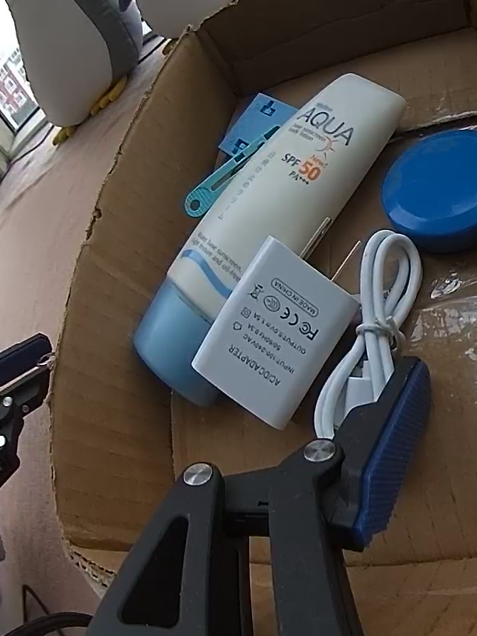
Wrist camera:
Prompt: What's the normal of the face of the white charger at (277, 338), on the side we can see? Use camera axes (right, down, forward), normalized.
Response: [-0.21, -0.01, -0.98]

